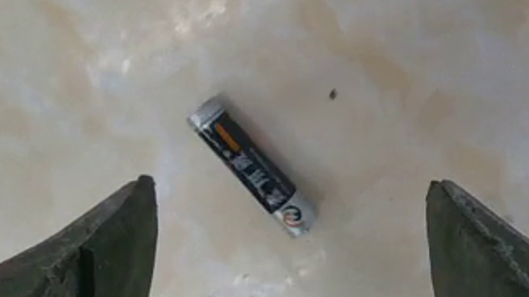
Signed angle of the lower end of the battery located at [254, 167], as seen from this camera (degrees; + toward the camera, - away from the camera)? -7
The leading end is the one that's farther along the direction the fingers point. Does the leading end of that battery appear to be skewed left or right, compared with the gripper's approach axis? Left
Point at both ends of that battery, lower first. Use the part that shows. [309, 228] and [199, 107]
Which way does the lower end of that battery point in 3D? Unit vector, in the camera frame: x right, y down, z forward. [0.67, 0.74, 0.11]
